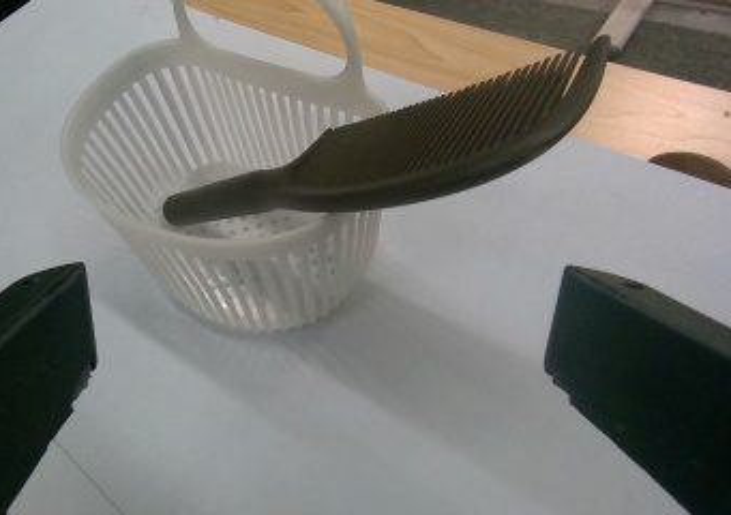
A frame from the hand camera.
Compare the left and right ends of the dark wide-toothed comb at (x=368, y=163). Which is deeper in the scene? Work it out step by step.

Ends: left (x=165, y=217); right (x=619, y=96)
Axis, right to left (right, down, forward): x=-0.77, y=0.06, z=0.64
Result: The left end.

